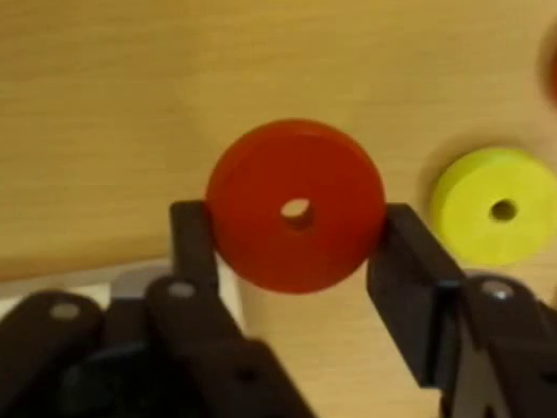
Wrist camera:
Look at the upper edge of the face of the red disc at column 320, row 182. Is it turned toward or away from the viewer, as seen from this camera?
toward

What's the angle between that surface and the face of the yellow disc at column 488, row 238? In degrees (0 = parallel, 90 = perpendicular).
8 degrees

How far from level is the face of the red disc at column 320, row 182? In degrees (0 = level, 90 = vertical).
8 degrees

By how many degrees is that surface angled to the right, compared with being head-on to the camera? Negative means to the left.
16

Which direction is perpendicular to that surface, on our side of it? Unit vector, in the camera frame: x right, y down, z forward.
[0.20, 0.37, -0.91]

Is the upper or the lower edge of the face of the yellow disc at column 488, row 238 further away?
lower

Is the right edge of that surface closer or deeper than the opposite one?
deeper

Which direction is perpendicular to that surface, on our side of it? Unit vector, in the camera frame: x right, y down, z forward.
[0.09, 0.46, -0.88]

